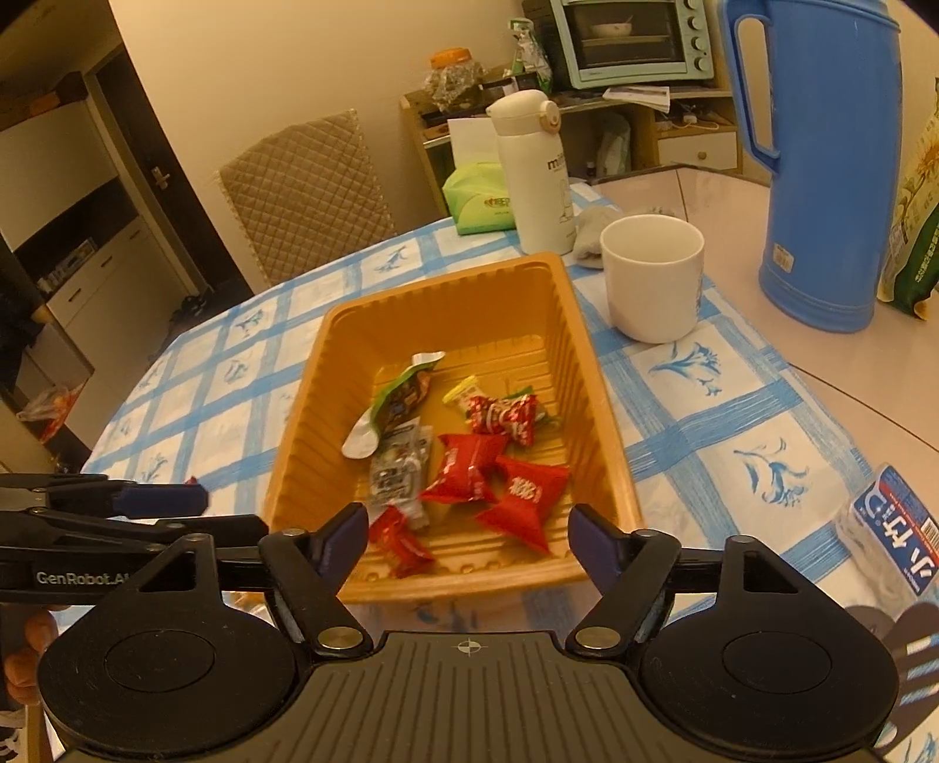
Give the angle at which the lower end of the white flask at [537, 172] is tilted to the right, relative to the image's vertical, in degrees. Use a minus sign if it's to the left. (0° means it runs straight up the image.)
10
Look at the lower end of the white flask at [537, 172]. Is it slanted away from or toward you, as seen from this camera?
Away from me.
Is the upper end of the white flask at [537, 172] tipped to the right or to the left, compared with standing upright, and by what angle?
2° to the right.
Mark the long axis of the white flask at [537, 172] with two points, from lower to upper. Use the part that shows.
[550, 256] and [521, 90]
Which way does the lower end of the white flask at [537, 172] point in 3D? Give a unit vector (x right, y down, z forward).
(0.22, 0.69, 0.69)
